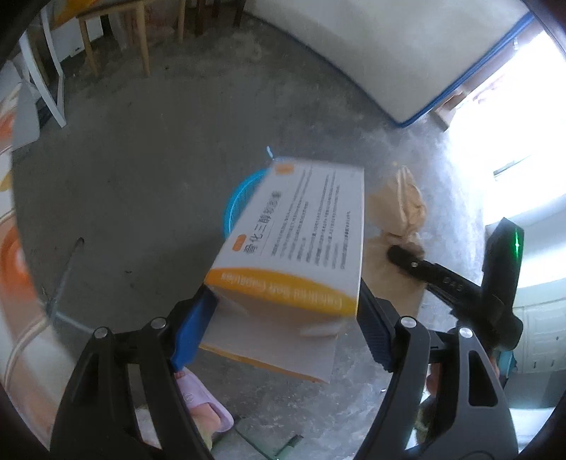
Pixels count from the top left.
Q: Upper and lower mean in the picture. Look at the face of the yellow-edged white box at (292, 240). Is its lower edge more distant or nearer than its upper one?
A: nearer
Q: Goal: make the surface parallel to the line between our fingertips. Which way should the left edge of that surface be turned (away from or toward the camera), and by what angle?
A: turn it 4° toward the camera
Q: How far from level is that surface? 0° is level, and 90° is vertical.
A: 37°
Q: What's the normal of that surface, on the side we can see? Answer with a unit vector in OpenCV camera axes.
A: (-0.06, -0.72, -0.69)
